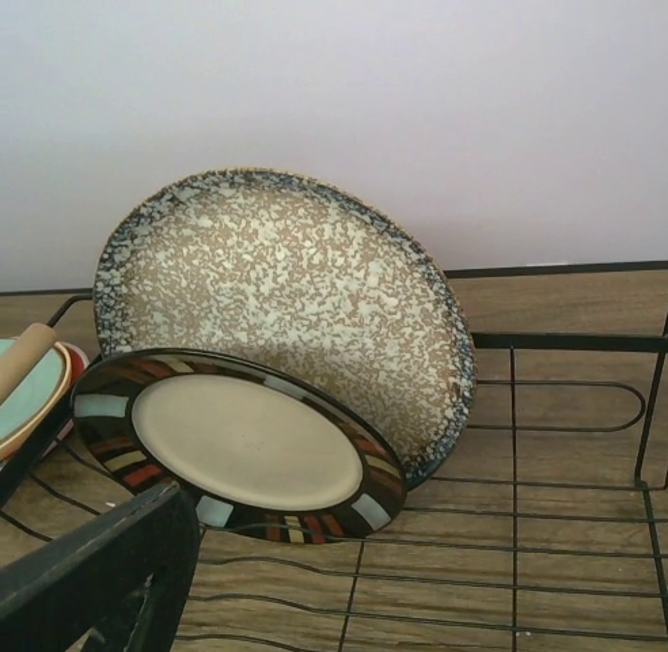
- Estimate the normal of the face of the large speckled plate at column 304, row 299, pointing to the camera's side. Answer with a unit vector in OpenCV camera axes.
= x=-0.30, y=0.48, z=-0.82
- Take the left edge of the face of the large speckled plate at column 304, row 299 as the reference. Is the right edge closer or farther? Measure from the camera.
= closer
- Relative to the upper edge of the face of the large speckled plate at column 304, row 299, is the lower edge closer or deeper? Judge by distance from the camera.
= deeper
